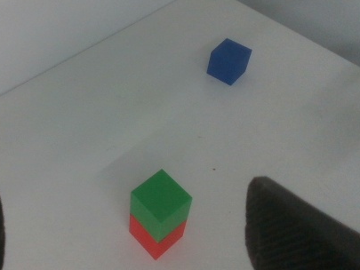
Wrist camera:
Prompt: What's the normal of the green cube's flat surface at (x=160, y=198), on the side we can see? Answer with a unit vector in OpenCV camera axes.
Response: [0.09, -0.47, -0.88]

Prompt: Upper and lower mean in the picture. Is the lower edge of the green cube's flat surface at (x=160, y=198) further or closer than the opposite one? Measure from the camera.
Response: closer

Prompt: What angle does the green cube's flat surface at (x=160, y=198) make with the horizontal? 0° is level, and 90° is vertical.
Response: 11 deg

